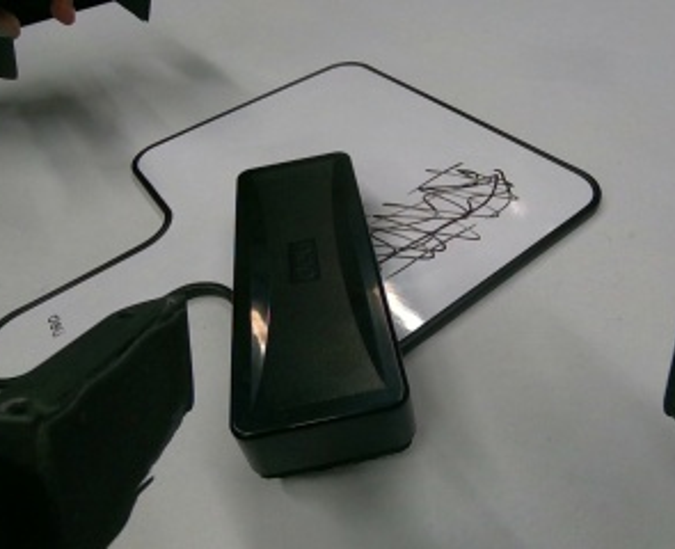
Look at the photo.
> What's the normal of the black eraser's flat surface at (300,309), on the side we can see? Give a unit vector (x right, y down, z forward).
x=-0.17, y=-0.67, z=-0.72
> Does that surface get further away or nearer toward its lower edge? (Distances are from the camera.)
Nearer
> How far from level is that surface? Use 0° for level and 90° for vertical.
1 degree
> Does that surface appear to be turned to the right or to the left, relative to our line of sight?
To the left
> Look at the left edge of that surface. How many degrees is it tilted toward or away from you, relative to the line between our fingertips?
7 degrees away from me
